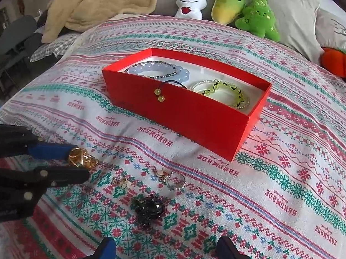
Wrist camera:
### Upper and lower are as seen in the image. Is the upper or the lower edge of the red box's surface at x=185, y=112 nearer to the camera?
the upper edge

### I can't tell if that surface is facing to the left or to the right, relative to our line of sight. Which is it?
to the left

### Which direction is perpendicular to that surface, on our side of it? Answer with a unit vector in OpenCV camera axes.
x=-0.60, y=0.54, z=-0.59

